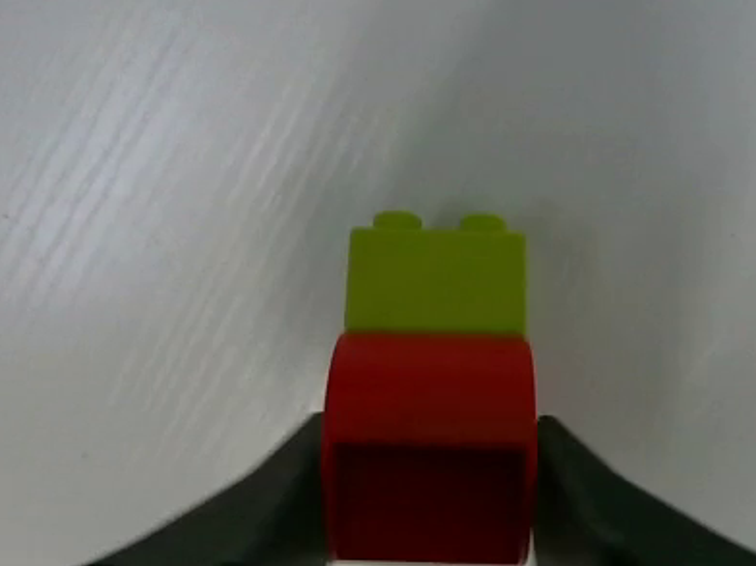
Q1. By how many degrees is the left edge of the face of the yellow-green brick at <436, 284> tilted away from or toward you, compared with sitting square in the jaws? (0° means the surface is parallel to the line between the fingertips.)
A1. 1 deg away from me

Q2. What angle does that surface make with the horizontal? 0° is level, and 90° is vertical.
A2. 26 deg

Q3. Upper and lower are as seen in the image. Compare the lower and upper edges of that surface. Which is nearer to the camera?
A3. the lower edge

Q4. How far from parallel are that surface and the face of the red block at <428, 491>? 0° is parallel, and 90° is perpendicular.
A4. 34 deg

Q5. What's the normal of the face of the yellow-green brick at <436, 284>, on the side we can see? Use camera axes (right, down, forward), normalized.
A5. (-0.08, -0.28, -0.96)

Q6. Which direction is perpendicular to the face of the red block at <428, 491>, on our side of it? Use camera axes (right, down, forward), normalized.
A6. (-0.11, 0.29, -0.95)

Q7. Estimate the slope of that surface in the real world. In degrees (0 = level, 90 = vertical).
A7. 8 deg

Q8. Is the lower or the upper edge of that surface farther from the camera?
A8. the lower edge

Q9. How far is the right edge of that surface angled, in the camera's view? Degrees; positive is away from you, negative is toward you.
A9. -3

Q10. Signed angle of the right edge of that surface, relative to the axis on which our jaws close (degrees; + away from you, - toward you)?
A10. -2

